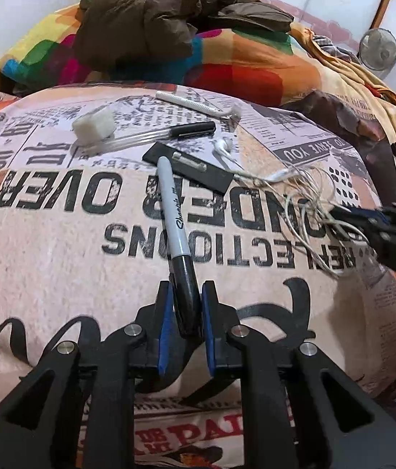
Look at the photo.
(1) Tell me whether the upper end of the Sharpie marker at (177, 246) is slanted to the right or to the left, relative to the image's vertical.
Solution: Left
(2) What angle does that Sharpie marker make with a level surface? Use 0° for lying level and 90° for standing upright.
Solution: 1°
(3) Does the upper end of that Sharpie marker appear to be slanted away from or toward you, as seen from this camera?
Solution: Away
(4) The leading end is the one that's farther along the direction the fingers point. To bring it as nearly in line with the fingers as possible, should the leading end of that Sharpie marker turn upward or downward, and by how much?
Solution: Turn it 46° down
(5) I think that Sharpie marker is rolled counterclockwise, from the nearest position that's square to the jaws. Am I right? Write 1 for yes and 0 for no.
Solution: 1
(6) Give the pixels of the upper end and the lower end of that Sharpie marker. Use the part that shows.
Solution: (162, 156) and (194, 336)
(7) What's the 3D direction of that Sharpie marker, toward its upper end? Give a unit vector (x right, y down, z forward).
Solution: x=-0.20, y=-0.87, z=0.45
